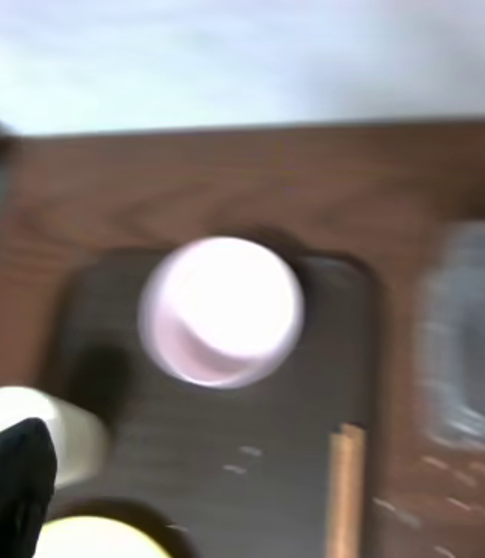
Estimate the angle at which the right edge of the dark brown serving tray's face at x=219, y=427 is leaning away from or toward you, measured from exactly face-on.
18 degrees toward me
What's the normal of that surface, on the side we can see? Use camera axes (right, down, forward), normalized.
x=-0.27, y=-0.33, z=-0.90
